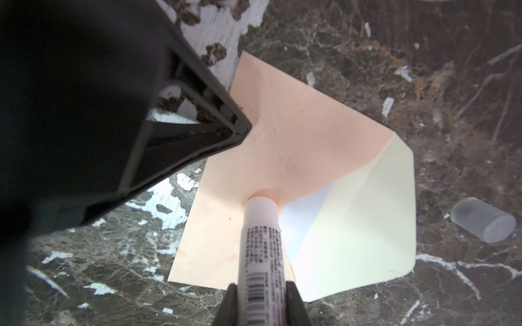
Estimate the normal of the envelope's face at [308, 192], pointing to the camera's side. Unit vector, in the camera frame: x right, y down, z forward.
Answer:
x=0.13, y=0.36, z=-0.92
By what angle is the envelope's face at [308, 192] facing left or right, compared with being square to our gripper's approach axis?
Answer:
right by 6 degrees
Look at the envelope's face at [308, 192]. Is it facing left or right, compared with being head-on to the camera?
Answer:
right
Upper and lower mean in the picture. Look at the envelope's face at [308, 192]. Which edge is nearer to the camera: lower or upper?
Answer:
the upper edge
